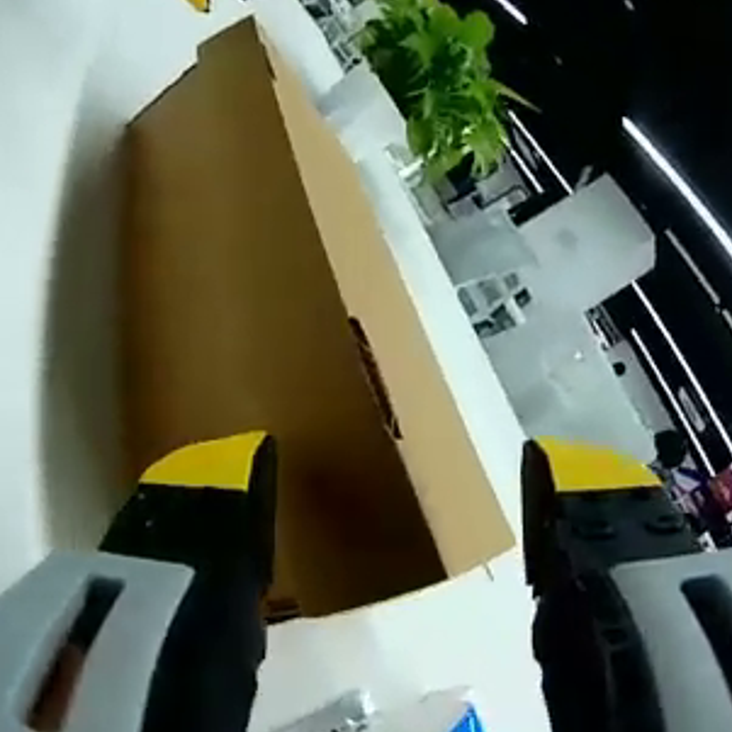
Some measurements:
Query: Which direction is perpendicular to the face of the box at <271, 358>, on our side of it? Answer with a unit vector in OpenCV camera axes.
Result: (-0.46, -0.24, -0.85)
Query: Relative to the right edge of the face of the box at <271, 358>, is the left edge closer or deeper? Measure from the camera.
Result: Deeper.
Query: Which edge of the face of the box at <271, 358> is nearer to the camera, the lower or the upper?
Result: The lower edge.
